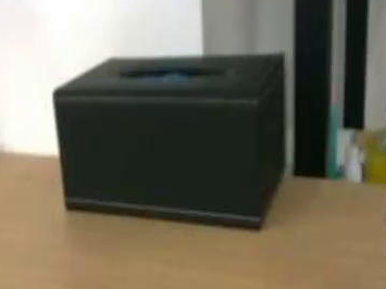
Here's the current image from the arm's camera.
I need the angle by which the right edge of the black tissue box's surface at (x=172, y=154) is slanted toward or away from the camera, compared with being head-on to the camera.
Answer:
toward the camera by 22°
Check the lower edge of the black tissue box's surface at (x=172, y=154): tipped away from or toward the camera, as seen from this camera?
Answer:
away from the camera
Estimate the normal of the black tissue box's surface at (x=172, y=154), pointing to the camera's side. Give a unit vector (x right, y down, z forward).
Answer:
[-0.33, 0.28, -0.90]
